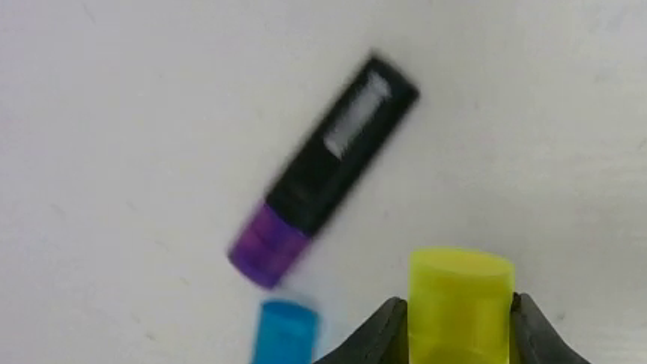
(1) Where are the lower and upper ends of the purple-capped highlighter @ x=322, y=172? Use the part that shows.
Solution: x=246, y=276 and x=397, y=70
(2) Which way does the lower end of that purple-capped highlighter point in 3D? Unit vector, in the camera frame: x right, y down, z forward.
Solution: (-0.54, 0.76, 0.36)
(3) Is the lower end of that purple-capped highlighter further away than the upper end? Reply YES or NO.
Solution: YES
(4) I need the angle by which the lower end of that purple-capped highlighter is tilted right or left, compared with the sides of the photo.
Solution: left by 36 deg
